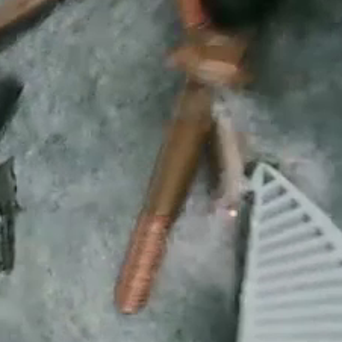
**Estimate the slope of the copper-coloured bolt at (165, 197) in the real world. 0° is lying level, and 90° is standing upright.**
9°

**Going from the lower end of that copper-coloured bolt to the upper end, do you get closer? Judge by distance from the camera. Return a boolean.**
True

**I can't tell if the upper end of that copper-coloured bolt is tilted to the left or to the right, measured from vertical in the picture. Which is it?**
To the right

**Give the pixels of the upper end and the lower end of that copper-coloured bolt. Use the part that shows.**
(204, 85) and (124, 313)

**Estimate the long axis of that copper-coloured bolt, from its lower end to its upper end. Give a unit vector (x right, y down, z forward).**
[0.33, -0.90, -0.27]

